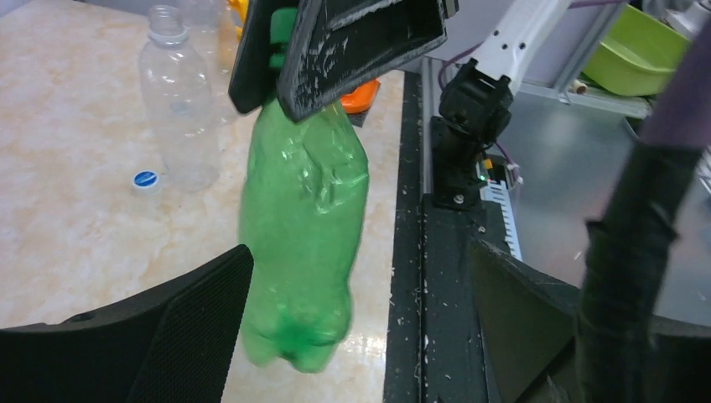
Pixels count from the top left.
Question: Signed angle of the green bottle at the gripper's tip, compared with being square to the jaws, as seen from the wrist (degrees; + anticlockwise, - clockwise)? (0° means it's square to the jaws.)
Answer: -6

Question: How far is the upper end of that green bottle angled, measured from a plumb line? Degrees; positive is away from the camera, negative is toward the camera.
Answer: 40

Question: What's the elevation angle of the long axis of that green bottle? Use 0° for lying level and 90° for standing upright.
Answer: 50 degrees.

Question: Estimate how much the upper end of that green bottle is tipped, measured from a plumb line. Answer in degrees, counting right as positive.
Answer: -2

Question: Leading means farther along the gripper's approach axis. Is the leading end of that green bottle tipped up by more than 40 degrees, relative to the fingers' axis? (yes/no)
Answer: Yes.

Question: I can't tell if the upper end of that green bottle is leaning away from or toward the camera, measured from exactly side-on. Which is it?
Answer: Toward.

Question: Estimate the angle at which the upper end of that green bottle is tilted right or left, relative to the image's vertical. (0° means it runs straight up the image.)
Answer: 3 degrees right.

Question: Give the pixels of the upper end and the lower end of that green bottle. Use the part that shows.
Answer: 312,100 and 297,372

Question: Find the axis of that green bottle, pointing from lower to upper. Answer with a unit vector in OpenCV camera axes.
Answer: x=0.08, y=-0.98, z=-0.19

